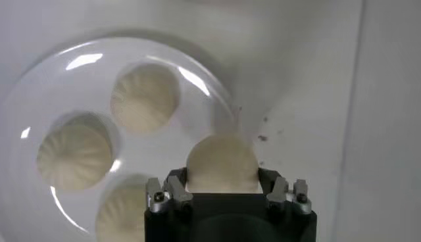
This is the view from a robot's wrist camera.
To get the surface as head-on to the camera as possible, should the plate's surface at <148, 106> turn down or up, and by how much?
Turn it 2 degrees up
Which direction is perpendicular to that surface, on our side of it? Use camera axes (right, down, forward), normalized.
x=0.26, y=0.10, z=-0.96
